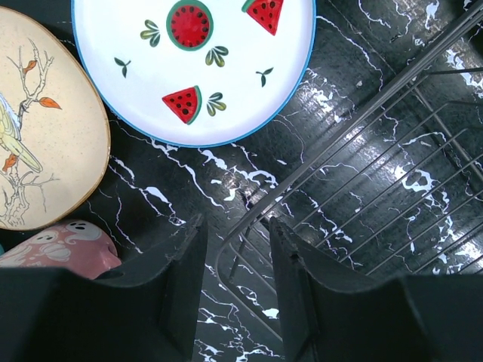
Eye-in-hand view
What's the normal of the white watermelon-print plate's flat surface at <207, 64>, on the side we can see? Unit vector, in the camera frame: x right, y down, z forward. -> x=-0.04, y=0.23, z=-0.97
